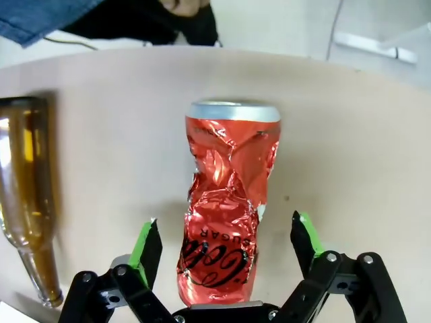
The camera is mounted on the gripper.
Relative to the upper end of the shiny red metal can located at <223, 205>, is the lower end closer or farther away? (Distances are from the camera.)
Farther away.

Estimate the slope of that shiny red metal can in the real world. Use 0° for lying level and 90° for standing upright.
0°.

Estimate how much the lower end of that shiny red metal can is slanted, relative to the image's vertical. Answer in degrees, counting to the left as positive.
8

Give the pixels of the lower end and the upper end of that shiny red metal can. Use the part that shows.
<208, 308> and <237, 101>

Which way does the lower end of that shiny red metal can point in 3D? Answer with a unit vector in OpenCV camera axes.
x=-0.12, y=0.97, z=0.20

